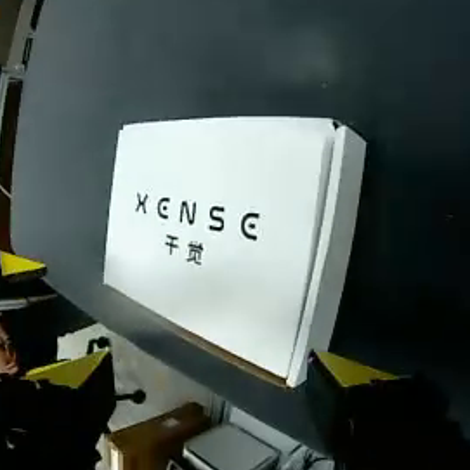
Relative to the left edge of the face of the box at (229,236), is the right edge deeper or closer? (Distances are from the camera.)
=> closer
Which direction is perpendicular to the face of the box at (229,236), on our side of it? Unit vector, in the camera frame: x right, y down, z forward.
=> (-0.64, 0.01, -0.77)
